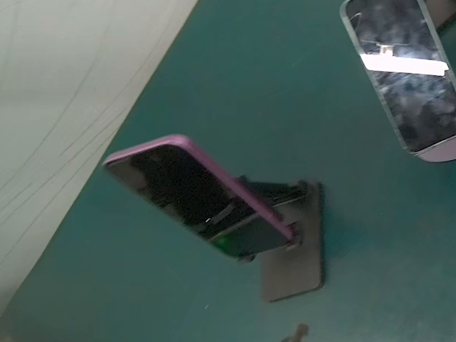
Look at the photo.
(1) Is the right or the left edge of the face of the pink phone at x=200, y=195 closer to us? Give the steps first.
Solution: Normal (right, down, forward): x=-0.24, y=0.75, z=-0.61
Result: right
